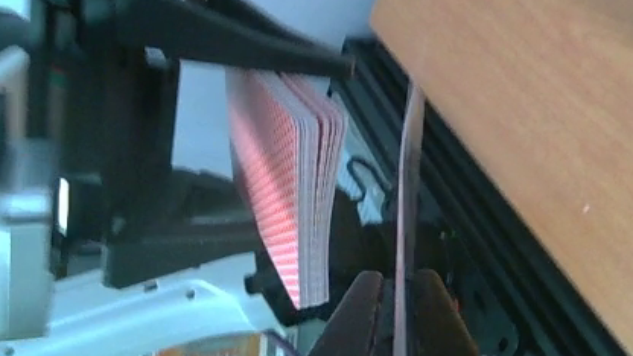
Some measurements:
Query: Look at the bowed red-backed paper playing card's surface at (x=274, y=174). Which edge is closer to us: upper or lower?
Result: Upper
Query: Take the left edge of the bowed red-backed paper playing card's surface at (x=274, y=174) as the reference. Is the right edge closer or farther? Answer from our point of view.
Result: Closer
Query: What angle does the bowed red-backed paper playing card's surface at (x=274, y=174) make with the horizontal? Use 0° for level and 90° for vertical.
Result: 11 degrees
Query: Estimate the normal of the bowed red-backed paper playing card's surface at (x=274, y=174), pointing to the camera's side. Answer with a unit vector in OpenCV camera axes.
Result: (-0.93, 0.15, -0.33)
